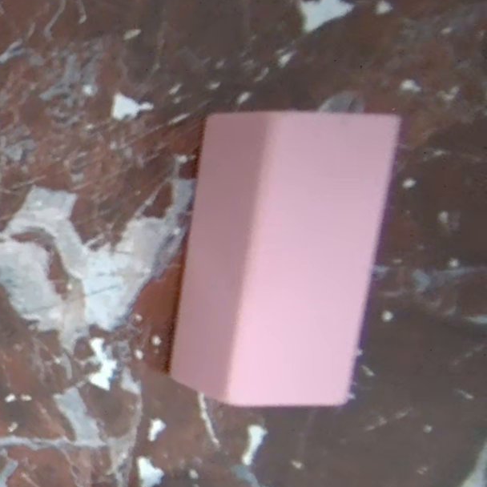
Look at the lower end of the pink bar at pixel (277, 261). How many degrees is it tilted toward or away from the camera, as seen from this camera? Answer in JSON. {"direction": "away", "degrees": 13}
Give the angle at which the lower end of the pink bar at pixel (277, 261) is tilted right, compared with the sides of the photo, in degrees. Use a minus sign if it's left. -2
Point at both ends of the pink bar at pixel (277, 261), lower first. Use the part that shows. (273, 412) and (281, 110)
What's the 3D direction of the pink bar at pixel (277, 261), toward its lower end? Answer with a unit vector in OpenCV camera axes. (-0.02, 0.98, 0.19)
